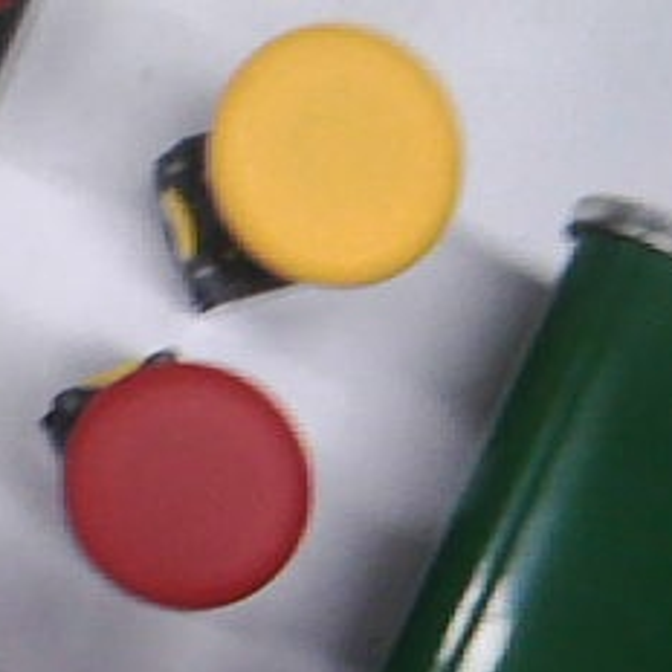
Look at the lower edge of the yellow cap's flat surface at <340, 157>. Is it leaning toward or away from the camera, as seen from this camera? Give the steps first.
Normal (right, down, forward): x=0.19, y=-0.08, z=-0.98
Result: toward the camera
